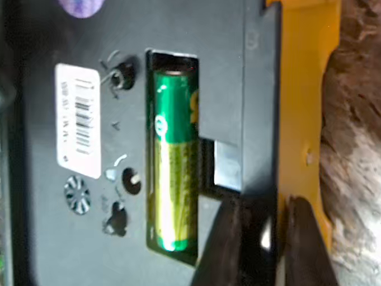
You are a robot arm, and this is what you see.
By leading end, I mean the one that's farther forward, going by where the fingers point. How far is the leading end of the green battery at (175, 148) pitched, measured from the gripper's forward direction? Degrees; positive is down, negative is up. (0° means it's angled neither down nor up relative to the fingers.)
-66
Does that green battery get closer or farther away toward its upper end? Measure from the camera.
closer
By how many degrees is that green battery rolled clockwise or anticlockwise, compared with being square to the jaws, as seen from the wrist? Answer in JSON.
{"direction": "none", "degrees": 0}
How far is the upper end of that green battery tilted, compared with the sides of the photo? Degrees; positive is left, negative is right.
1
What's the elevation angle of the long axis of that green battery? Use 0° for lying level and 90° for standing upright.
1°
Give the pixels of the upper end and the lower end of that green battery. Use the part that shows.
(174, 59) and (176, 252)
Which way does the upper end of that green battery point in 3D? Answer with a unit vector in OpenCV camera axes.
x=-0.04, y=-0.93, z=-0.37
